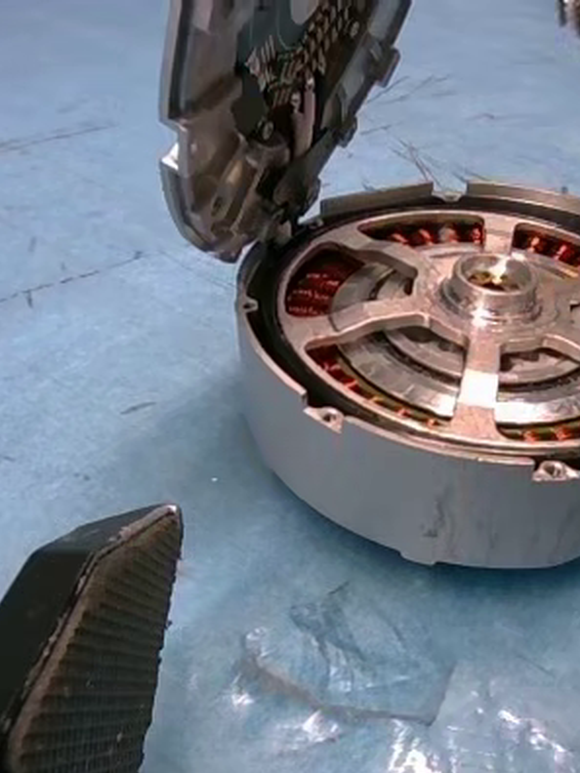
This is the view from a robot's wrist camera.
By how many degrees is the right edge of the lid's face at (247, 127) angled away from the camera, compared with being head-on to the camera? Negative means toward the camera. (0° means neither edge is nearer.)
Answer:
58
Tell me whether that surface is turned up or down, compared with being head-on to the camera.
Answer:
Down
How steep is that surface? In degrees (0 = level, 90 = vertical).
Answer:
85 degrees
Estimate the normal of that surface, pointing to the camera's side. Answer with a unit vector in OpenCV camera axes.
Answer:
x=0.85, y=0.39, z=-0.36
